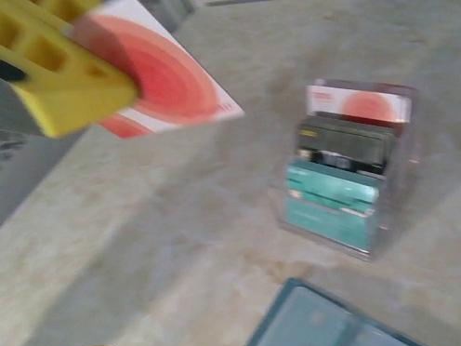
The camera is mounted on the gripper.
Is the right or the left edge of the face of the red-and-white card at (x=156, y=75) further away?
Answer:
The left edge
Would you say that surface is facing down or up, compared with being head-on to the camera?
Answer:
Down
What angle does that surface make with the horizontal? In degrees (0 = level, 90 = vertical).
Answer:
84°
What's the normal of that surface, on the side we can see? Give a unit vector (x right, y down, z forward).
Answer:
x=-0.29, y=0.85, z=-0.44
